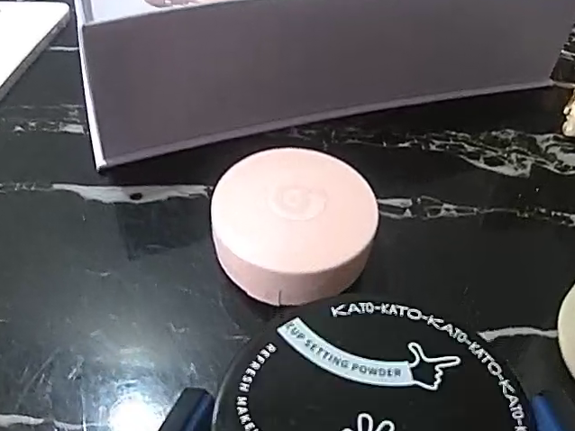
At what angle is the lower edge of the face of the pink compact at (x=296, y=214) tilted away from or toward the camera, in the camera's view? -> toward by 39°
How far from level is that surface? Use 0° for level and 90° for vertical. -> 2°
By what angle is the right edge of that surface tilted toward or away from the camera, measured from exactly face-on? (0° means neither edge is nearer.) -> away by 5°
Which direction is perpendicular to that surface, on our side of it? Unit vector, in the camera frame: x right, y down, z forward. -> (0.06, -0.63, -0.78)
